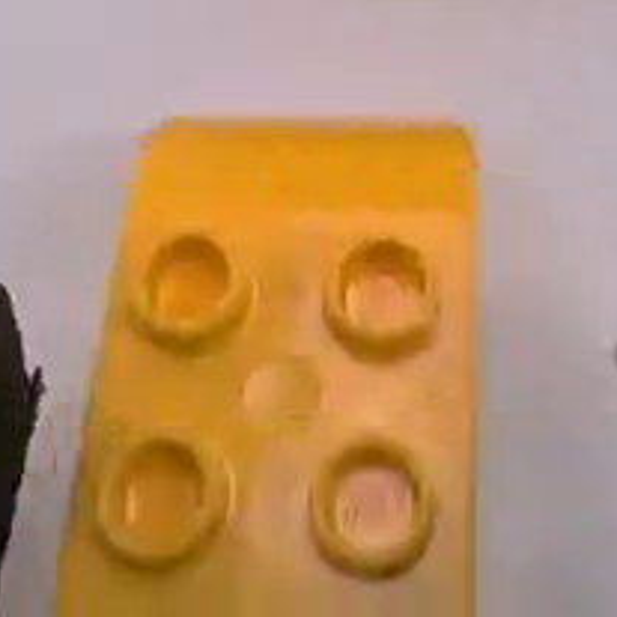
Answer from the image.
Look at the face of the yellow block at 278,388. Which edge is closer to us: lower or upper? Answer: The lower edge
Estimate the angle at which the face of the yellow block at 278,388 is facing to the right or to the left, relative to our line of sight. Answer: To the left by 7 deg
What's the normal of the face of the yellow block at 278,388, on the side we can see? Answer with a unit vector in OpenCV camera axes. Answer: x=-0.09, y=-0.24, z=-0.97
